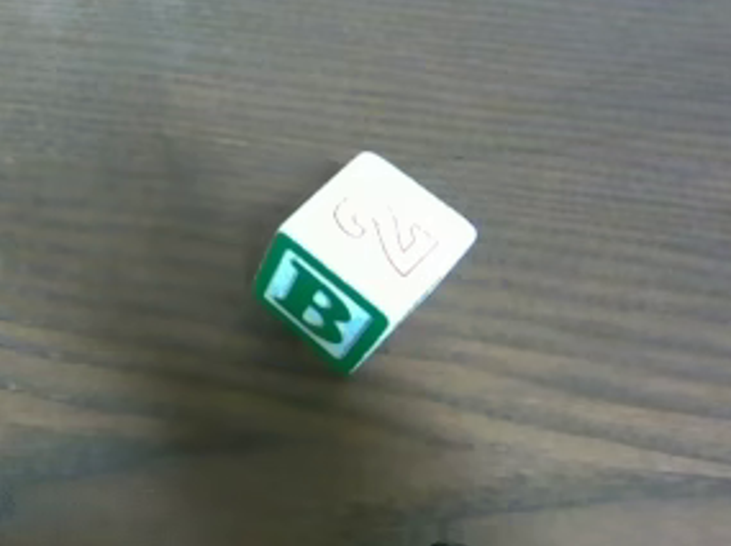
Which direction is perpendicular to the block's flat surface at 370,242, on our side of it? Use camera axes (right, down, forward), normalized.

(0.31, -0.44, -0.84)

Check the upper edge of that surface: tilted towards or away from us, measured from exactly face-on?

Away.

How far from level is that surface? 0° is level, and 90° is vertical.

2°.

